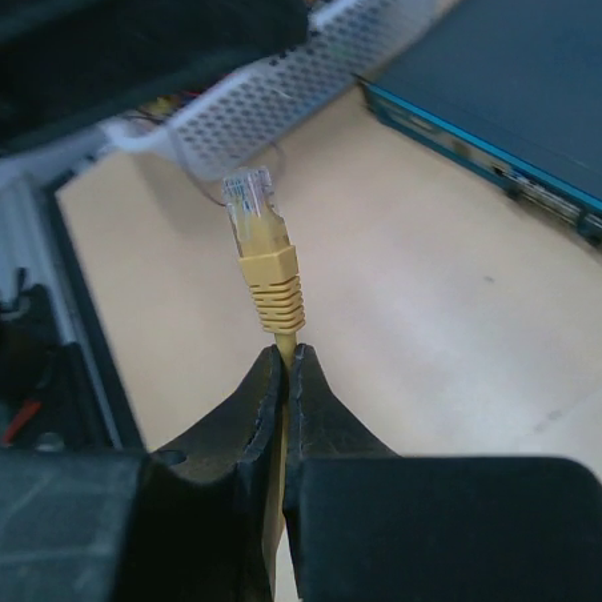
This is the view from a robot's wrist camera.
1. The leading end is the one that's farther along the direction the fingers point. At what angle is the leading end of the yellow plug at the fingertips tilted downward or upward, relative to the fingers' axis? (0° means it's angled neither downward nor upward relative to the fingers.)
52° upward
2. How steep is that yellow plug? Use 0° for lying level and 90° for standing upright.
41°
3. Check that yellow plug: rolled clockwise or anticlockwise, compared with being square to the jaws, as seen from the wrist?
anticlockwise
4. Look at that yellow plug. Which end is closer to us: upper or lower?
the upper end
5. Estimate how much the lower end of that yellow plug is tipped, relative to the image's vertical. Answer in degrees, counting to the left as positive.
-14
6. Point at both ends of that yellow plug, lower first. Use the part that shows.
<293, 369> and <245, 170>
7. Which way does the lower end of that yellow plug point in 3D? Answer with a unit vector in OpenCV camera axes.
(0.22, 0.95, 0.22)
